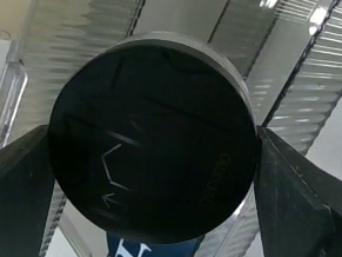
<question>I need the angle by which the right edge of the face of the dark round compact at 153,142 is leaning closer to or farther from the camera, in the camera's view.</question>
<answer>10 deg closer to the camera.</answer>
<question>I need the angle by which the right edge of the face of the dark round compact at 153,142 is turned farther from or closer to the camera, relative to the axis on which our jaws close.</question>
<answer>7 deg closer to the camera.</answer>
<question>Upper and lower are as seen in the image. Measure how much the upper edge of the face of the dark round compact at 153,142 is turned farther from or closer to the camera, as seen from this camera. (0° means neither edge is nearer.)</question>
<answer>19 deg closer to the camera.</answer>
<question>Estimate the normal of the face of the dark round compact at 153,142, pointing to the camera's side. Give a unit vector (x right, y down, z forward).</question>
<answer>(-0.14, 0.29, -0.95)</answer>
